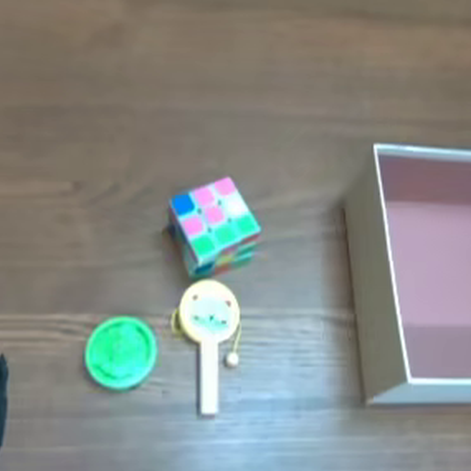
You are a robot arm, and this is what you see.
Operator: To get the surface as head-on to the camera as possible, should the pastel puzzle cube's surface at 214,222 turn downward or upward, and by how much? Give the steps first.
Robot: Normal (right, down, forward): [0.11, -0.40, -0.91]
Result: turn it down by 25 deg
